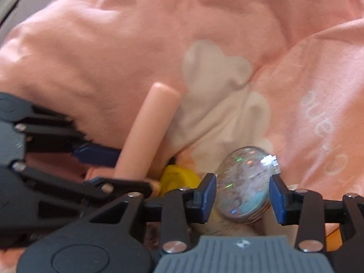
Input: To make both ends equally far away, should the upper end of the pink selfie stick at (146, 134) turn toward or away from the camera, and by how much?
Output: turn it 5° away from the camera
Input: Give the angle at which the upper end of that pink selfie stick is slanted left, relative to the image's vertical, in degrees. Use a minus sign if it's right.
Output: -24
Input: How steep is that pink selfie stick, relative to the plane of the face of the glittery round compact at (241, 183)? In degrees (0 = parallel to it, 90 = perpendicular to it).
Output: 5°
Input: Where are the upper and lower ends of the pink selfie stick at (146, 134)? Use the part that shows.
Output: (169, 86) and (126, 183)
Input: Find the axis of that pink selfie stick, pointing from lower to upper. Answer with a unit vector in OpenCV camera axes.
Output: [0.42, -0.91, -0.02]
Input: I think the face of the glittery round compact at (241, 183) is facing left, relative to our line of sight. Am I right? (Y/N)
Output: Y
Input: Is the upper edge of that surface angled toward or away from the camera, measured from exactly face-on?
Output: away
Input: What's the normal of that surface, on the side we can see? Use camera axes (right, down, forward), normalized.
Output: [-0.73, -0.42, -0.54]
